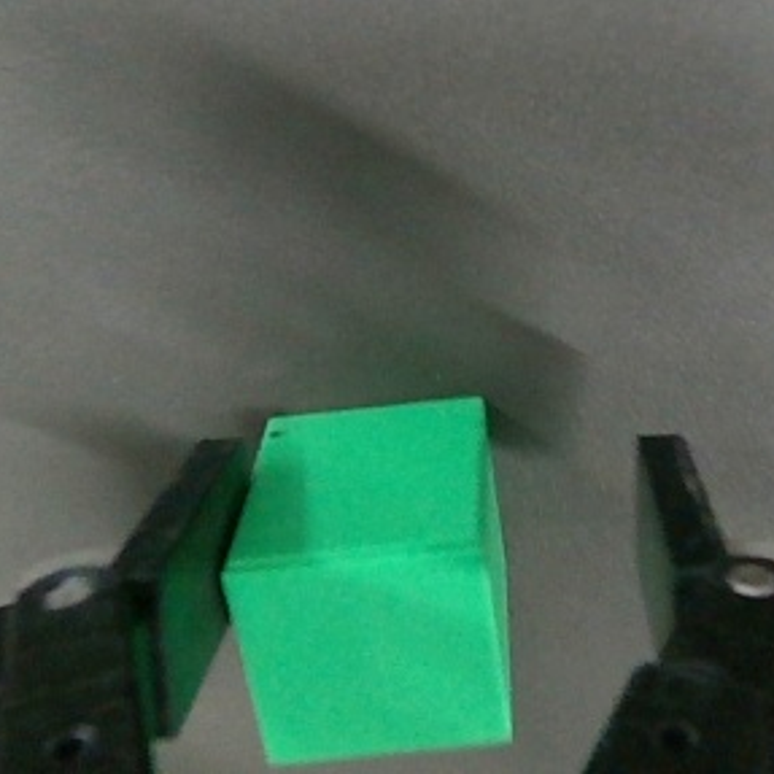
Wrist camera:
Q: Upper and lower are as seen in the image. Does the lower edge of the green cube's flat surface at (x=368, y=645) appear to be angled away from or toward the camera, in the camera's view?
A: away
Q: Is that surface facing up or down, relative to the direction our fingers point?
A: down
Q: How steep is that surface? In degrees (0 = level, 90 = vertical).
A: 2°
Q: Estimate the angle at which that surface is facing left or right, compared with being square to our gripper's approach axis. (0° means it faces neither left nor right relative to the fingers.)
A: right by 2°
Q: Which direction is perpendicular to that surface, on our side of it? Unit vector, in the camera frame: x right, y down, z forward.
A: [-0.07, 0.51, -0.86]
